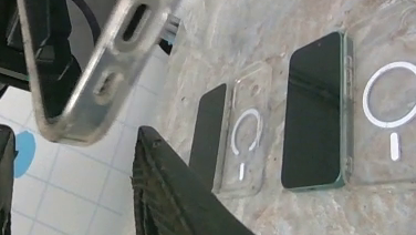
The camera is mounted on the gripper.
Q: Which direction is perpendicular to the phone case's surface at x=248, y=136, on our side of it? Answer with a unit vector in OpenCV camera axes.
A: [-0.82, -0.38, -0.43]
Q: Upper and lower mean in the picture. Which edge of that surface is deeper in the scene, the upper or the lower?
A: Upper
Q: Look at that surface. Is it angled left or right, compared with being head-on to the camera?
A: Left
